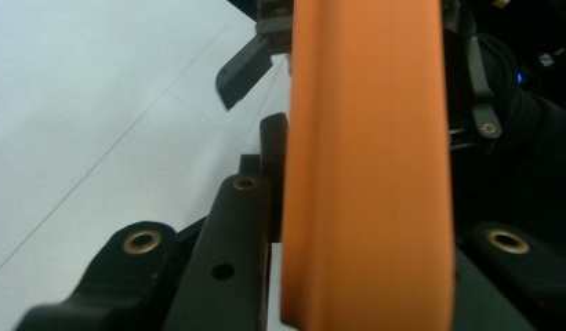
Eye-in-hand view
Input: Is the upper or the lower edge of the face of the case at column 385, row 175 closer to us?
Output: lower
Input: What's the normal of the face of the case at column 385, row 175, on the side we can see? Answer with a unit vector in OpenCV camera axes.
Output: x=-0.05, y=-0.20, z=-0.98
